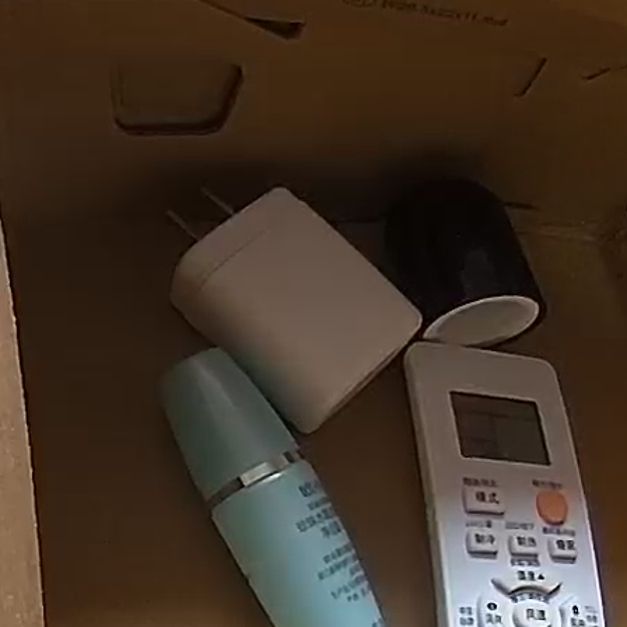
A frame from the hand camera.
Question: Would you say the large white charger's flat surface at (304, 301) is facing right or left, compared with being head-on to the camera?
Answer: Right

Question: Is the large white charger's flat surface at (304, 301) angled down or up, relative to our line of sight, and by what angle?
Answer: Up by 27°

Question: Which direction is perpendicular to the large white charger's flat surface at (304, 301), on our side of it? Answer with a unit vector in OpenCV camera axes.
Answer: (0.27, -0.42, -0.87)

